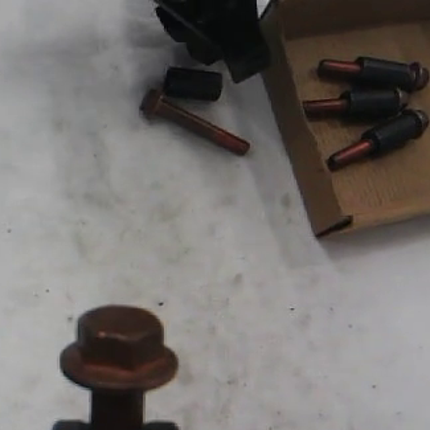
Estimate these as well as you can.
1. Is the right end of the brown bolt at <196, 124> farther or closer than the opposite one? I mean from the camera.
Farther.
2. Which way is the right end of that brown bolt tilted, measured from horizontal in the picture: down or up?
Down.
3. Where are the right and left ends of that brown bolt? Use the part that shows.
<248, 150> and <143, 98>
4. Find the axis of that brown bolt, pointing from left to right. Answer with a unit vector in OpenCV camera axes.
x=0.87, y=0.42, z=0.26
